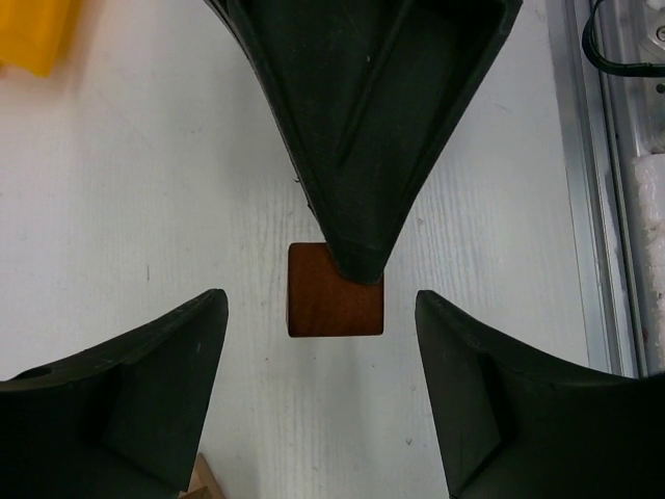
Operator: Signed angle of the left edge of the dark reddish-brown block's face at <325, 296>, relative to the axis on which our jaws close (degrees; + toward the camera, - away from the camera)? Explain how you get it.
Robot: Normal (right, down, forward): x=0.04, y=-0.02, z=-1.00
Line between the fingertips: x=1.00, y=0.00, z=0.00
Result: 3
